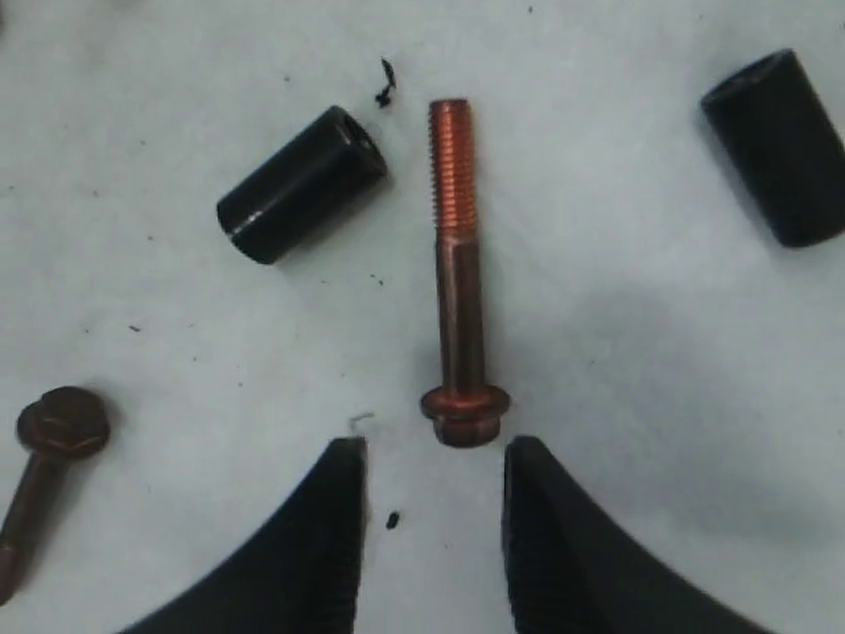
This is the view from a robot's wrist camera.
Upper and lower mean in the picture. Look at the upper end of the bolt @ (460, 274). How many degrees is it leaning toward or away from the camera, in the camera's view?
10° toward

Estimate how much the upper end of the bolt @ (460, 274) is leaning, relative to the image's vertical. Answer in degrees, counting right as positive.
-3

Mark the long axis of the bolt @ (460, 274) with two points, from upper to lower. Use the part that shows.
(451, 99) and (469, 447)

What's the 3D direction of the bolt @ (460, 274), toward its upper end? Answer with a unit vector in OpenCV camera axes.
x=-0.06, y=-0.97, z=-0.23

